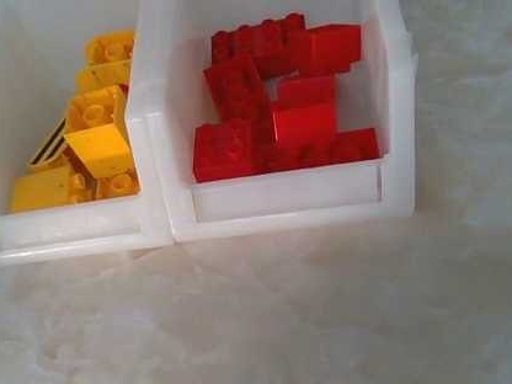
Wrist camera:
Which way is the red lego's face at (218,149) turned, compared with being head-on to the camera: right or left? left
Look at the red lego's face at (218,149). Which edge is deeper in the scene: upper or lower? upper
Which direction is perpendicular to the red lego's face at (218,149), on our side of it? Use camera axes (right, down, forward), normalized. (-0.12, -0.64, -0.76)
